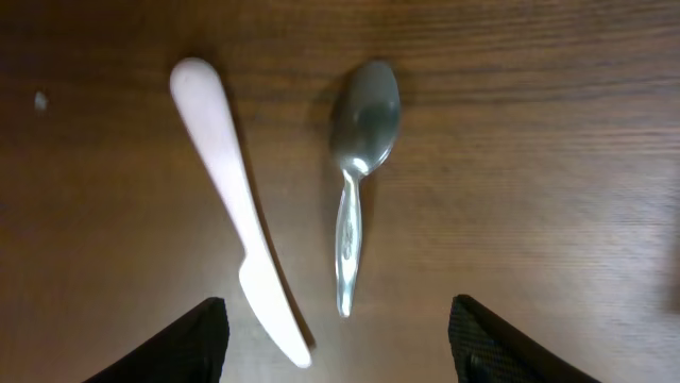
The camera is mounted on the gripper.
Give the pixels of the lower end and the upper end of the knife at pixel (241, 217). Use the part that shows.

(294, 373) and (189, 58)

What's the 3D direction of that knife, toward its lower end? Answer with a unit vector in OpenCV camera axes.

(0.18, 0.90, 0.39)

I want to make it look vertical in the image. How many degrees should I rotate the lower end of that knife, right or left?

Turn it 18° left.

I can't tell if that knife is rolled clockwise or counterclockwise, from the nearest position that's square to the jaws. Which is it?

Counterclockwise.

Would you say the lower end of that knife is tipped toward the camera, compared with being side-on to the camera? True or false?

False.

